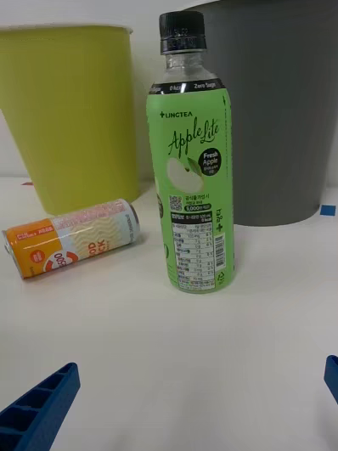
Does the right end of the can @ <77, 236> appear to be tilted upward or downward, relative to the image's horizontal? upward
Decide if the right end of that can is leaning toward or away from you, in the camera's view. away from me
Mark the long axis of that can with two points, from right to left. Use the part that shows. <137, 217> and <10, 258>
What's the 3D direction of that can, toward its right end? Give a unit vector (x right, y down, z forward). x=0.87, y=-0.30, z=0.38
